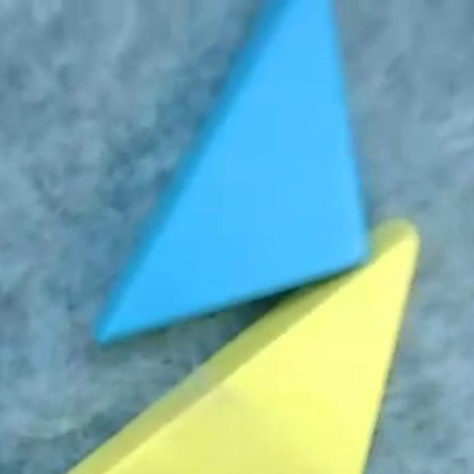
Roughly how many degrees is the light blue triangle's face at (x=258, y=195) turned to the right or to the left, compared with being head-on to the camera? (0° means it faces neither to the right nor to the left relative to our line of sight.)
to the right by 14°
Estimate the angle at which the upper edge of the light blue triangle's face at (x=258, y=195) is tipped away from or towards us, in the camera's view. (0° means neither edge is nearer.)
towards us by 10°
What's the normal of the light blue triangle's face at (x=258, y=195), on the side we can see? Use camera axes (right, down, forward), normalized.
(0.21, 0.21, -0.95)
